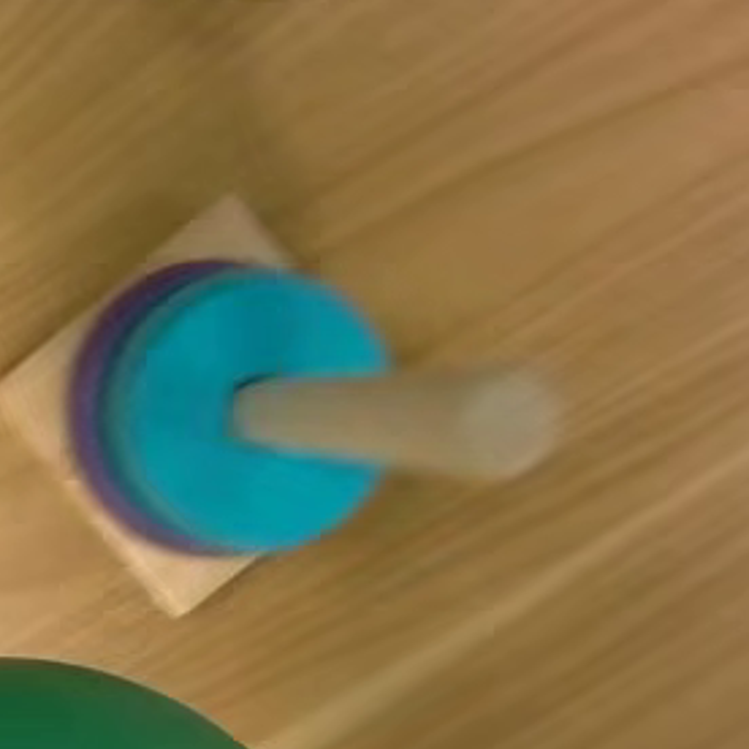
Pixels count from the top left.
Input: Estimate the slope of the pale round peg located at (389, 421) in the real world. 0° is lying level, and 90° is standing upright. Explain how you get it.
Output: Ends: left (235, 414); right (558, 428)
Axis, right to left (right, down, forward): [-0.40, 0.01, 0.92]
Up: [0.35, 0.00, -0.94]
Result: 87°
